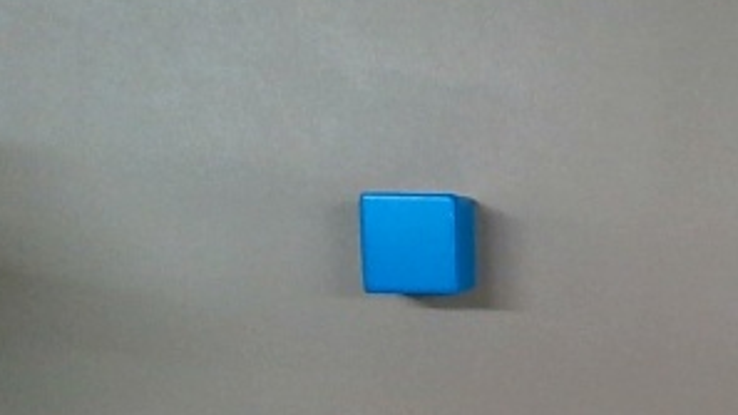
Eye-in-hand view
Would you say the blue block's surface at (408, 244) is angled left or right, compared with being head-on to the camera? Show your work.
Normal (right, down, forward): [-0.25, -0.02, -0.97]
Result: left

